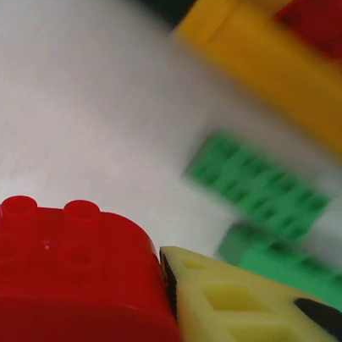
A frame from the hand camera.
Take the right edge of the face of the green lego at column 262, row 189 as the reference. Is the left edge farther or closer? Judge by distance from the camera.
Closer
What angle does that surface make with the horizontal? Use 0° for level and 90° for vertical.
1 deg
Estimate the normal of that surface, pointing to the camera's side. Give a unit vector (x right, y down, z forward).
x=0.16, y=0.09, z=-0.98
